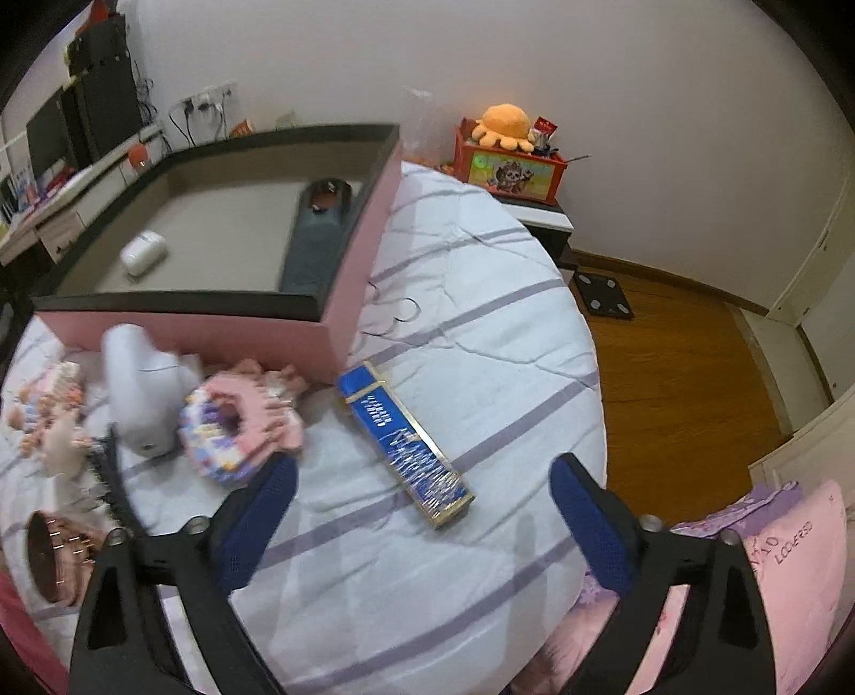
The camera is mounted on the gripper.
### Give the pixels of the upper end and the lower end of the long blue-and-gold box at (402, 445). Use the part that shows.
(348, 371) and (459, 516)

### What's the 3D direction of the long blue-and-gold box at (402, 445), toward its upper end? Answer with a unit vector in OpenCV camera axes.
(-0.60, -0.66, 0.44)

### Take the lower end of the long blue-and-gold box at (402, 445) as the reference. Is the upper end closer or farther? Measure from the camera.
farther

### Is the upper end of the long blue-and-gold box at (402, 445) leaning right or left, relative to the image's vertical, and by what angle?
37 degrees left

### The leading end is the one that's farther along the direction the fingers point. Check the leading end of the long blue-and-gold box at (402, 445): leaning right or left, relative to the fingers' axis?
left

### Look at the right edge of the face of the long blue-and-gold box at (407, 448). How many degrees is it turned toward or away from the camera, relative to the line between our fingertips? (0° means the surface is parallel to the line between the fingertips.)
1 degree away

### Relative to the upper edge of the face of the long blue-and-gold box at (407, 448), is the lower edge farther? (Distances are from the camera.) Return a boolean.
false

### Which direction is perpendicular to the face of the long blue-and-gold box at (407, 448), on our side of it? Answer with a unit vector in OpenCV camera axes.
(0.03, -0.58, -0.82)

